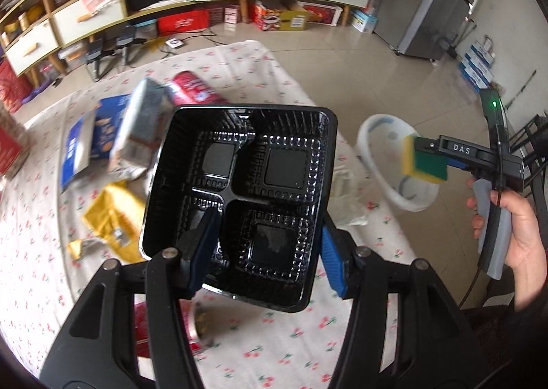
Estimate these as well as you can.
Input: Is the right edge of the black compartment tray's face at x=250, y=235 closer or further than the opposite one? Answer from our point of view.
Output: Closer
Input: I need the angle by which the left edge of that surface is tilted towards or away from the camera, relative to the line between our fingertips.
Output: Away by 16°
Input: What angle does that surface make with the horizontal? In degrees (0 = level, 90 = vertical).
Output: 25°
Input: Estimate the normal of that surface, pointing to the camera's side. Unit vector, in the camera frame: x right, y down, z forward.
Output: (-0.22, -0.16, -0.96)
